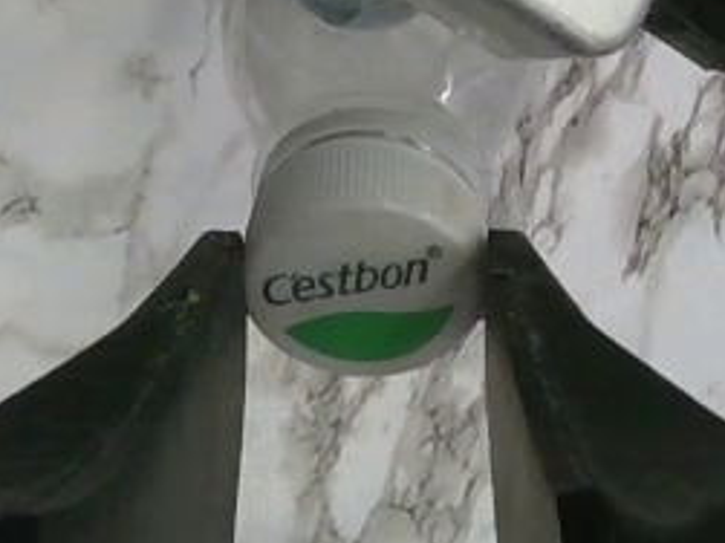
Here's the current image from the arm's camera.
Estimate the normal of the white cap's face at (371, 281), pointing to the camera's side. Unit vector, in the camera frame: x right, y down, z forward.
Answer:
(0.02, 0.62, -0.79)
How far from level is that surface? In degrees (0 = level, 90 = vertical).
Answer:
34°
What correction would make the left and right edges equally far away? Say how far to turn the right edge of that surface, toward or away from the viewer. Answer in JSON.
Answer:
{"turn": "toward", "degrees": 2}
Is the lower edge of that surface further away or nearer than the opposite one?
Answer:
further away
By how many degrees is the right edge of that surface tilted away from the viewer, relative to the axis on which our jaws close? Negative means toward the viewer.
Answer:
3
